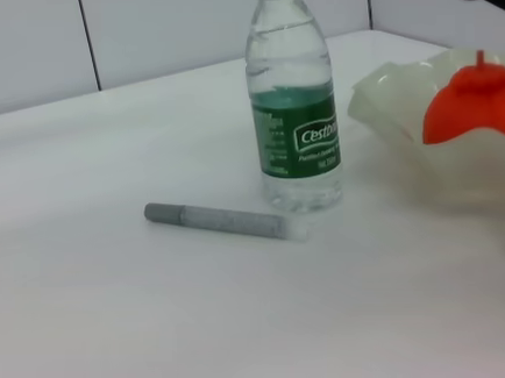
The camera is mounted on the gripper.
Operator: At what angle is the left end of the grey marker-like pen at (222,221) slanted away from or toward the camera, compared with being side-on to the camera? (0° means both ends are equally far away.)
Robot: 30 degrees away.
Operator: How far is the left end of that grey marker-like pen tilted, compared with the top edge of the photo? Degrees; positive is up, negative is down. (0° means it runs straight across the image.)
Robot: 7
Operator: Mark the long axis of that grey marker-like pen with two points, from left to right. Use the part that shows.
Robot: (144,211) and (301,230)
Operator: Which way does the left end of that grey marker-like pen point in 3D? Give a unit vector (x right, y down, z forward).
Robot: x=-0.89, y=-0.08, z=0.46
